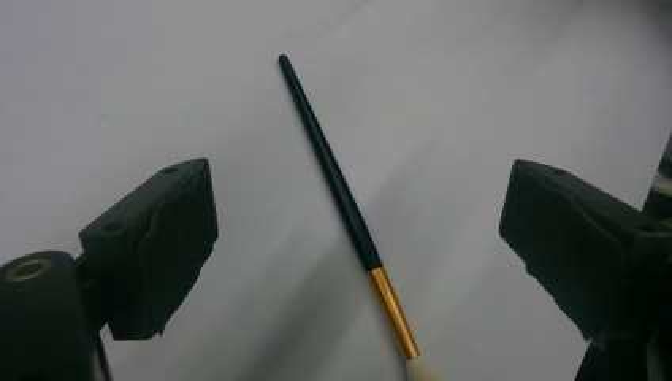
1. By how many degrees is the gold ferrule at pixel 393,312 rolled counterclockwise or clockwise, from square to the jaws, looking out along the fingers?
counterclockwise by 25 degrees
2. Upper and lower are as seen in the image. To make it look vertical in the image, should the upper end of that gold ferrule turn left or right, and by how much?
turn it right by 22 degrees
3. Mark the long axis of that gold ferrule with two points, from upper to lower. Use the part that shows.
375,269 and 412,358
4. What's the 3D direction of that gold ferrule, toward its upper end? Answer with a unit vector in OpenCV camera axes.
[-0.36, -0.90, 0.24]
